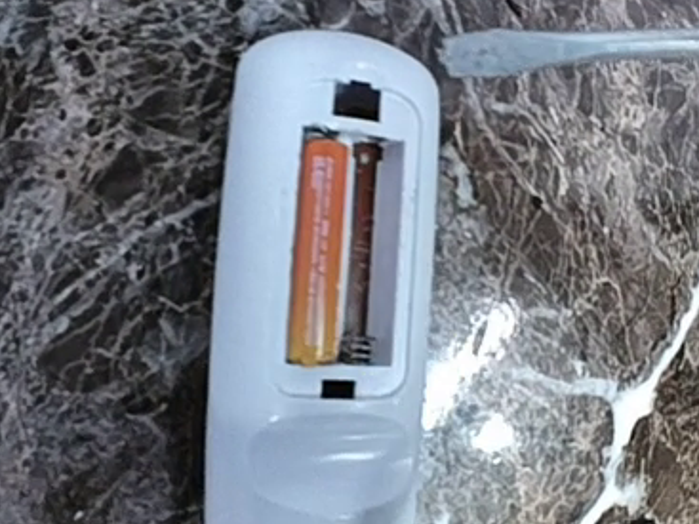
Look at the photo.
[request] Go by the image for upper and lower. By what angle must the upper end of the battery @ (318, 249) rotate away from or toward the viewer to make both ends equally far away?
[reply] Turn it toward the viewer by 4 degrees.
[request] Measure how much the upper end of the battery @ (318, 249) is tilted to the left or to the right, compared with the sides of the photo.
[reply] To the right by 3 degrees.
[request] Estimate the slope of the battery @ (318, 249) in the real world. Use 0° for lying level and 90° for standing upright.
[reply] 0 degrees.
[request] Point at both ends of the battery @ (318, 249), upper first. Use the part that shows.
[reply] (325, 132) and (313, 365)
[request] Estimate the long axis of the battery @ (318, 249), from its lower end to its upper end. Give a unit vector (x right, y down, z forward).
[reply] [0.05, -1.00, 0.05]
